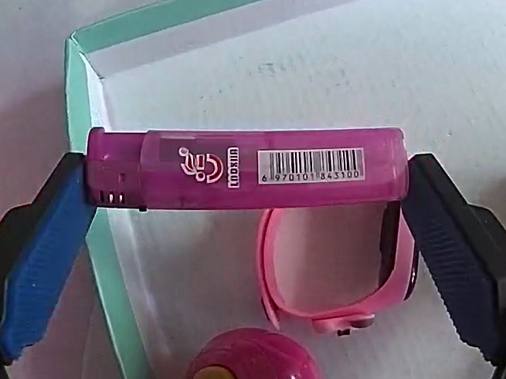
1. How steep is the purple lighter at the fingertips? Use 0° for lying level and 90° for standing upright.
4 degrees
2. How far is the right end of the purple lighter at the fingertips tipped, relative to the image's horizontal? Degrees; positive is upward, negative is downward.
2
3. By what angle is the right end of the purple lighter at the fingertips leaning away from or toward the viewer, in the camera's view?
2 degrees away from the viewer
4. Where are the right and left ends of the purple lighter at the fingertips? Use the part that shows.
(407,161) and (85,172)
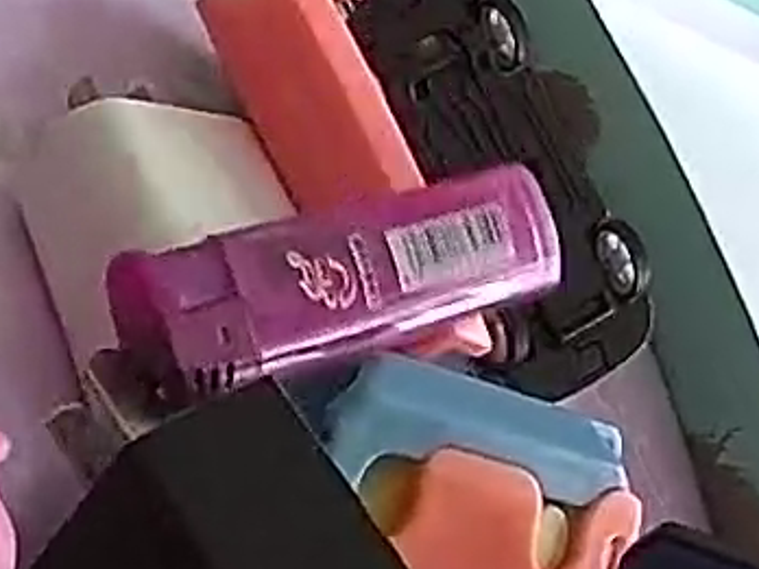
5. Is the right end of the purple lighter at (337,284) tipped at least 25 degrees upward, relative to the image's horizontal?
No
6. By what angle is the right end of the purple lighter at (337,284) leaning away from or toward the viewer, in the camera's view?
42 degrees away from the viewer
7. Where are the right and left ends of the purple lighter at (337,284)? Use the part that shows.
(553,219) and (116,345)
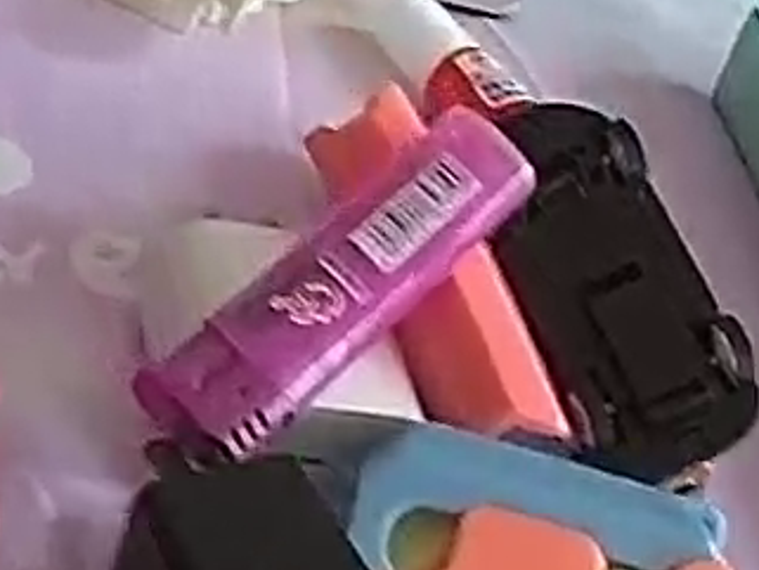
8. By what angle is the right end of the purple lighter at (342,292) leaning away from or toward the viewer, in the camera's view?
31 degrees away from the viewer
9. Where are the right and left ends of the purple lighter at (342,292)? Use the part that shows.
(508,135) and (169,444)
